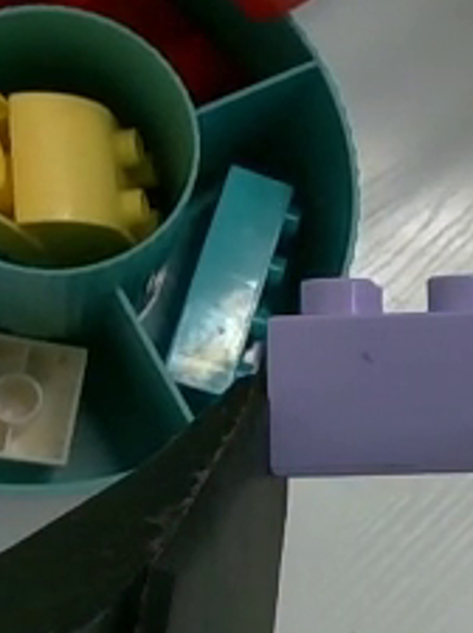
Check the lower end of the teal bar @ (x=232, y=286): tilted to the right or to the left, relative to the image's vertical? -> To the left.
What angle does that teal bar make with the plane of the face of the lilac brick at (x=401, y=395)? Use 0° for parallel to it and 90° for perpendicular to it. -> 19°.
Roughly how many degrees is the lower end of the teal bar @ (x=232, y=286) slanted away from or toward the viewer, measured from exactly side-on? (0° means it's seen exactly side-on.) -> 16° toward the viewer.
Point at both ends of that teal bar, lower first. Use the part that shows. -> (x=191, y=394) and (x=273, y=178)
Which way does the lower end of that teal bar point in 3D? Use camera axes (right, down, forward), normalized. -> [-0.33, 0.91, -0.26]
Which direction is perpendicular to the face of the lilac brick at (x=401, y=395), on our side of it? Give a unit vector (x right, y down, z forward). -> [-0.20, 0.01, -0.98]
